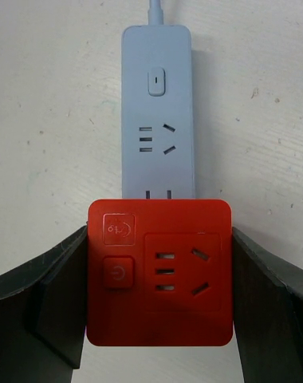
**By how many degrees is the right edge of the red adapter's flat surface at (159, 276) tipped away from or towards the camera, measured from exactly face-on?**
Towards by 1°.

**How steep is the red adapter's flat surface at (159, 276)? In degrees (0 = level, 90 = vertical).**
20°.

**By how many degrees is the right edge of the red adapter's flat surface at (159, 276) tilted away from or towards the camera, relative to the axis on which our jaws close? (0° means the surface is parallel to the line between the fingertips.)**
0°.

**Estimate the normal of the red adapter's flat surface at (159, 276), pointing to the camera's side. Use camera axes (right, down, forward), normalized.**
(-0.04, -0.13, -0.99)

